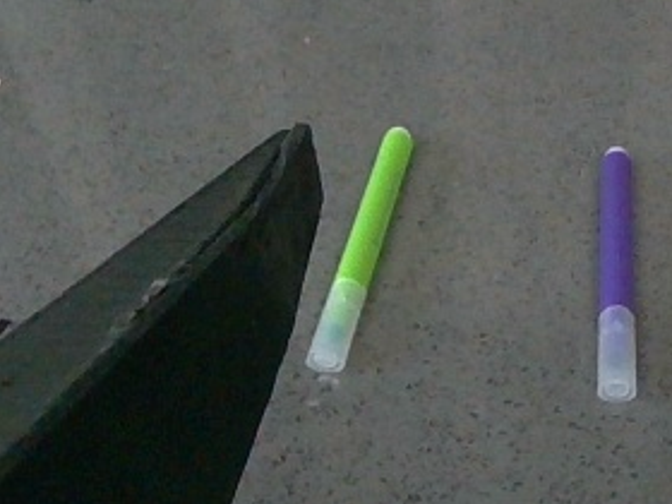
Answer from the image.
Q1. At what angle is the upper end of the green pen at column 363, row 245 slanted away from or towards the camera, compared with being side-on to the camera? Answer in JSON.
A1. {"direction": "away", "degrees": 39}

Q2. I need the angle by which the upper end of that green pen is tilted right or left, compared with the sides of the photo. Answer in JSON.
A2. {"direction": "right", "degrees": 18}

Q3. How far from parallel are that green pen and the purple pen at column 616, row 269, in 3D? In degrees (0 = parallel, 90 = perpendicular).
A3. 4 degrees

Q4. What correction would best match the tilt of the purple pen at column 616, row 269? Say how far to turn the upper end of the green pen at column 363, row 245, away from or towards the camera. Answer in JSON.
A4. {"turn": "away", "degrees": 4}

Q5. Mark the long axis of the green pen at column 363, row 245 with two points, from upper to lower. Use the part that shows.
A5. column 402, row 128 and column 321, row 372

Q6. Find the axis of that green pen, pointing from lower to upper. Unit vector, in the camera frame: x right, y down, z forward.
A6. [0.25, -0.75, 0.61]

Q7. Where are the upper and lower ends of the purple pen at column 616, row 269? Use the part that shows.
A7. column 616, row 147 and column 616, row 399

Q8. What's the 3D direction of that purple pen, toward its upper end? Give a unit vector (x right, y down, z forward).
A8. [0.22, -0.72, 0.66]

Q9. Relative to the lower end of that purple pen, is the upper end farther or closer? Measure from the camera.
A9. Farther

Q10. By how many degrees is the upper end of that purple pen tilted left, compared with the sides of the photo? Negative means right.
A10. 0

